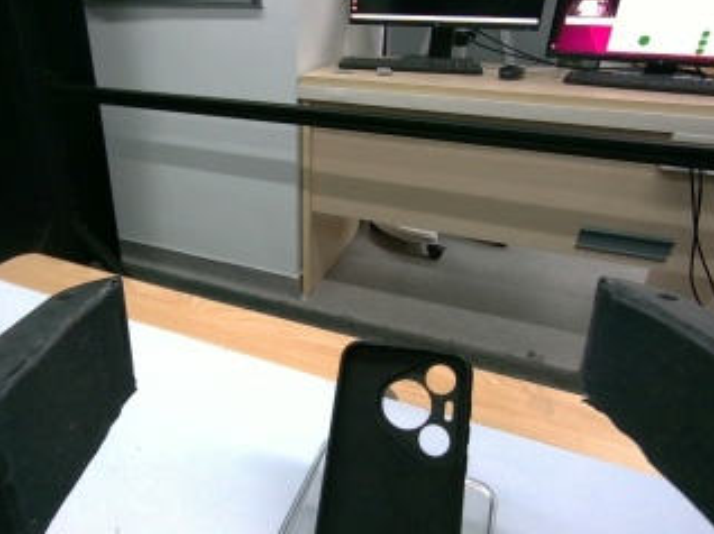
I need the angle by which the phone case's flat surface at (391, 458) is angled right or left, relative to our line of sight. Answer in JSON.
{"direction": "left", "degrees": 3}
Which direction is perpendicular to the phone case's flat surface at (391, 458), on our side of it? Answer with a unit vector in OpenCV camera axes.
[-0.12, -0.34, -0.93]
